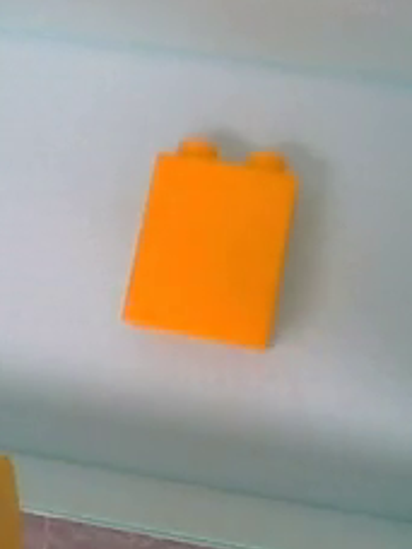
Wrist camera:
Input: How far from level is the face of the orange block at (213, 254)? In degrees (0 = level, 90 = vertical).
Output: 1 degree
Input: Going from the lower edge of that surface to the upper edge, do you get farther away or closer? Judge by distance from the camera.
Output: farther away
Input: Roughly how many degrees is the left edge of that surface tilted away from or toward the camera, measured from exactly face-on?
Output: 7 degrees away
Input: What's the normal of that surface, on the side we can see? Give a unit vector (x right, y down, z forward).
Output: [-0.12, -0.13, -0.98]
